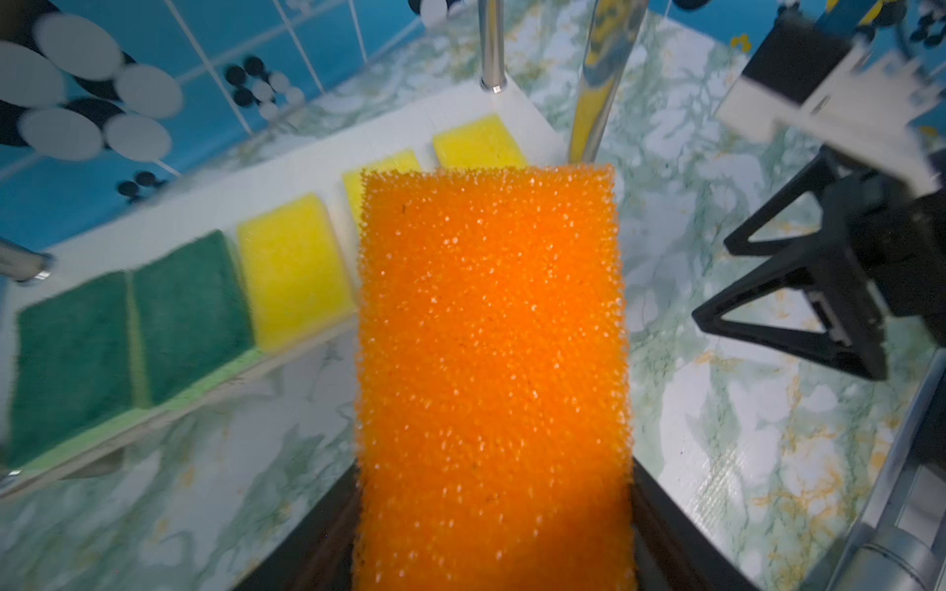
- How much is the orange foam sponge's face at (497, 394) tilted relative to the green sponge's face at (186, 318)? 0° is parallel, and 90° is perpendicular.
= 21 degrees.
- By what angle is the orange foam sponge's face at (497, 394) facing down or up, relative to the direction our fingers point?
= 34 degrees up.
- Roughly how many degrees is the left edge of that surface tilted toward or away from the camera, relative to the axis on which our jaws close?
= 1 degree away.
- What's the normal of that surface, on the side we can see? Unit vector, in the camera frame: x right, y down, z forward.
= (-0.06, -0.06, -1.00)
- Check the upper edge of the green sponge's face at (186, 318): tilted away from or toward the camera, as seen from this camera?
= Away.
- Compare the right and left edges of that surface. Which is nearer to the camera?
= Right.
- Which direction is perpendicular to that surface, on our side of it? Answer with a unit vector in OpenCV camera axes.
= (-0.11, -0.40, -0.91)
